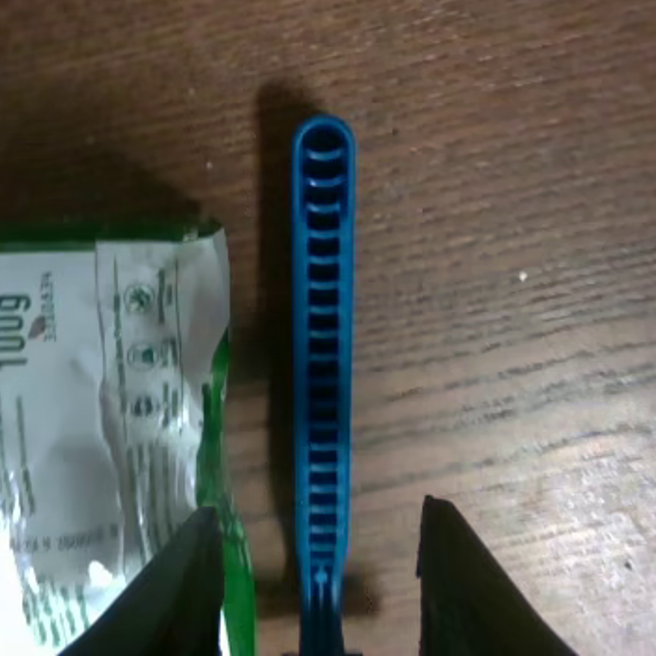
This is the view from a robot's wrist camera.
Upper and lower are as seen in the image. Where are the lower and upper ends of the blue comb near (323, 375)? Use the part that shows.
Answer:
(319, 655) and (326, 116)
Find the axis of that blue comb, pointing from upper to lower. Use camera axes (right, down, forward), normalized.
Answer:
(-0.01, 0.96, 0.27)
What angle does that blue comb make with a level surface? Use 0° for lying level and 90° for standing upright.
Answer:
1 degree
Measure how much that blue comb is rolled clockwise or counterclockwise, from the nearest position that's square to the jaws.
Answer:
0 degrees
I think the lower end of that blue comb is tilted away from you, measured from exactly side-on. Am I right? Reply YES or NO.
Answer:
YES
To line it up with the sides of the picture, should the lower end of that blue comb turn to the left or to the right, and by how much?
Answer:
turn it right by 1 degree
